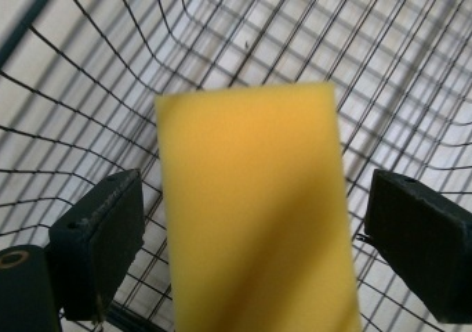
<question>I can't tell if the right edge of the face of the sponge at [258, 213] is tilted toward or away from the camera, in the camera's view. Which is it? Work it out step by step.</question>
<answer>Normal (right, down, forward): x=0.09, y=-0.07, z=-0.99
Result: Away</answer>
